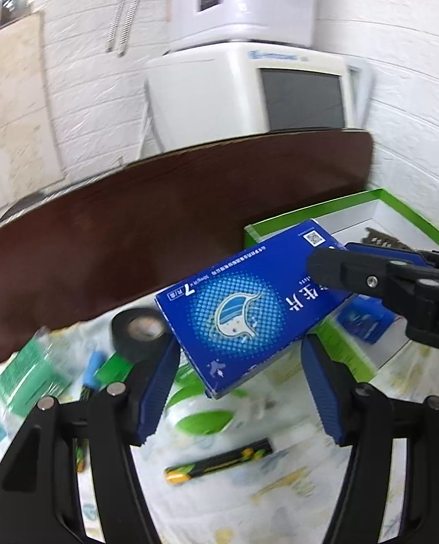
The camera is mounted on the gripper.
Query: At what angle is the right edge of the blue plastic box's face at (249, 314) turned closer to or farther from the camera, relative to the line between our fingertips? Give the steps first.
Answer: Normal (right, down, forward): x=0.03, y=-0.57, z=-0.82
Line between the fingertips: x=1.00, y=0.01, z=-0.08
Result: 5 degrees farther
